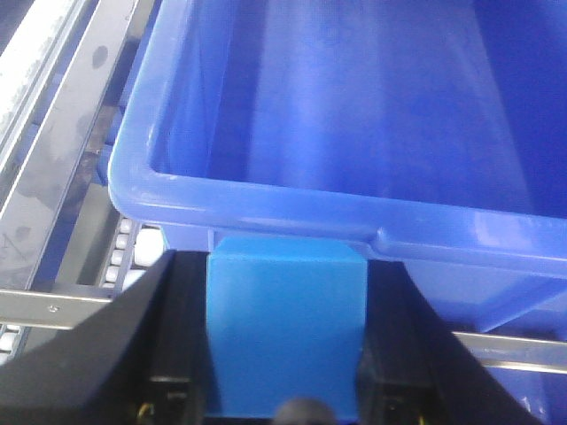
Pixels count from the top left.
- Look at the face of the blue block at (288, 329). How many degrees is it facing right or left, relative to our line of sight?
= right by 5 degrees
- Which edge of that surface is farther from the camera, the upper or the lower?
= the lower edge
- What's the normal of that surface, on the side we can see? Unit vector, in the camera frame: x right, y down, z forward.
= x=0.08, y=0.15, z=-0.99
